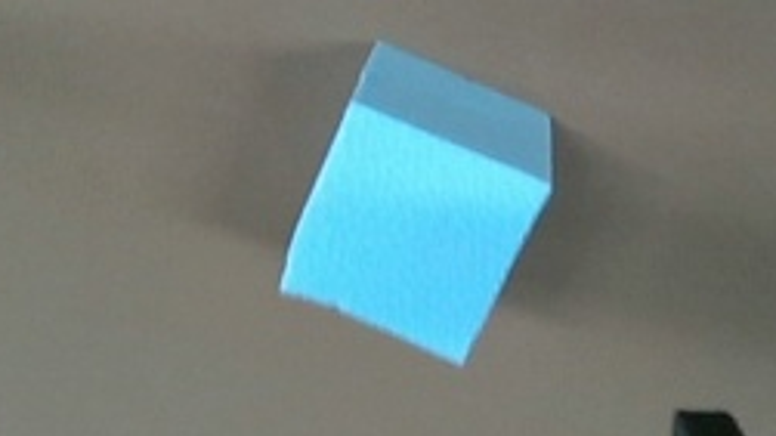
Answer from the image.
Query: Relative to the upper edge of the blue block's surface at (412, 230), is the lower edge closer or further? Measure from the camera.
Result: Further.
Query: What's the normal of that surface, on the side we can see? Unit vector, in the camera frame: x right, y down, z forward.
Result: [-0.10, 0.40, -0.91]
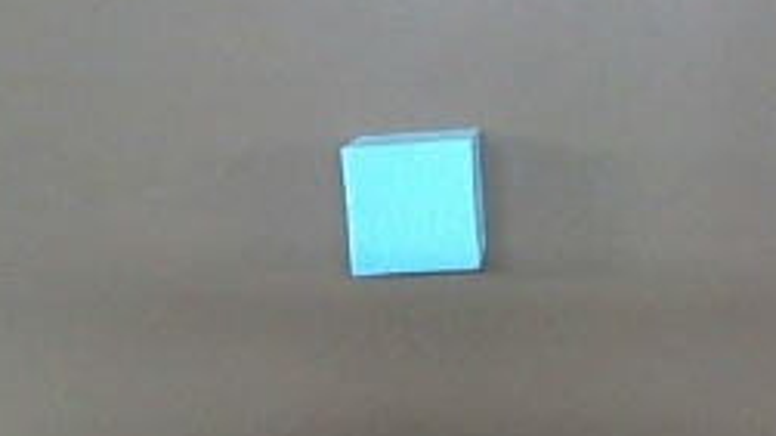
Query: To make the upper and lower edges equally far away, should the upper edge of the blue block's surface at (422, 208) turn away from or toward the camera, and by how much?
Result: Turn it 5° away from the camera.
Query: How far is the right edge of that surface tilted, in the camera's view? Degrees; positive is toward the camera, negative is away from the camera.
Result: 8
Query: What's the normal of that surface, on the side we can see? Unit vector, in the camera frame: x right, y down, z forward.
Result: [-0.17, 0.10, -0.98]
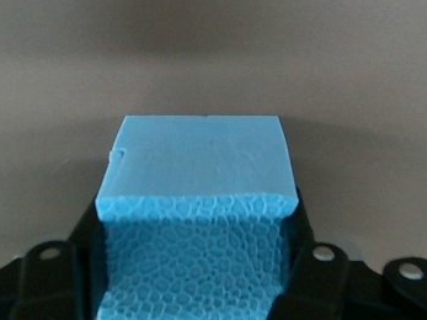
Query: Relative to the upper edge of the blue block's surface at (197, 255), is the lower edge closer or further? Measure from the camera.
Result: Further.
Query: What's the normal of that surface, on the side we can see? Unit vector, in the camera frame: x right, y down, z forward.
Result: [0.02, 0.35, -0.94]
